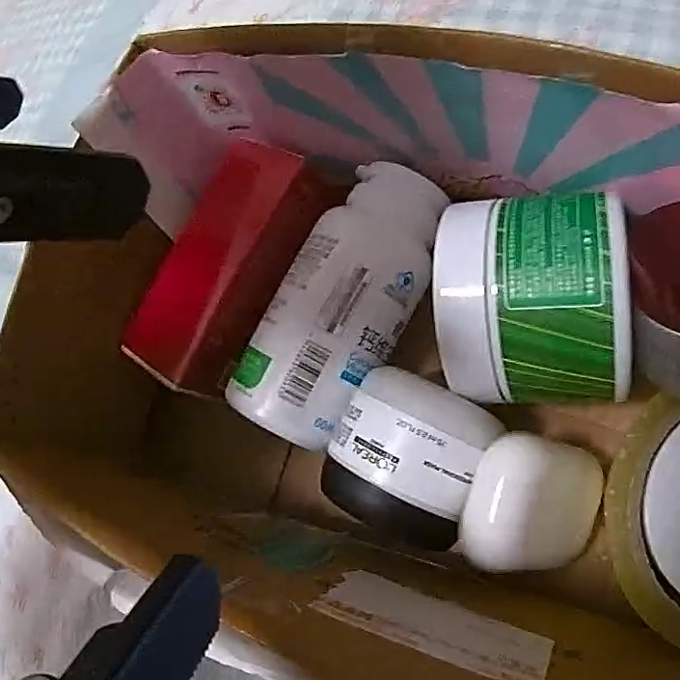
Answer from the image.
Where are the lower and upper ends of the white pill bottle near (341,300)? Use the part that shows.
(270,431) and (419,173)
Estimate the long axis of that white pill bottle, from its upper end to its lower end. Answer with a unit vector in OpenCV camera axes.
[-0.49, 0.86, -0.13]
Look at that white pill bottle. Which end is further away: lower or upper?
The upper end
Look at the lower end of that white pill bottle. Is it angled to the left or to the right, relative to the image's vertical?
To the left
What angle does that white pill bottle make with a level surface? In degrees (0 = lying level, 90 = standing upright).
5°
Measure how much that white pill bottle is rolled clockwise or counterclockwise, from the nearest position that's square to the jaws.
29° clockwise
